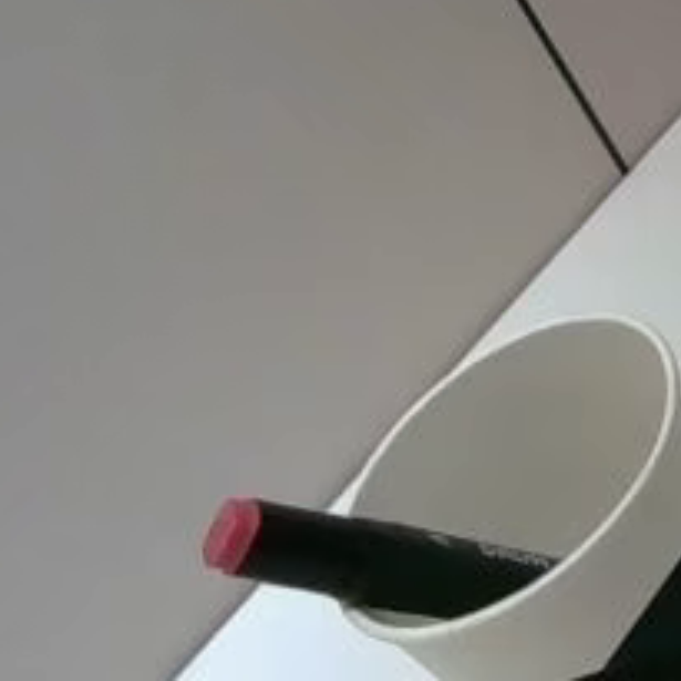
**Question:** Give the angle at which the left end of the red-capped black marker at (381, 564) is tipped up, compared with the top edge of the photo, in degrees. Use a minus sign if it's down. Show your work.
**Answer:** Ends: left (207, 534); right (546, 592)
Result: 10

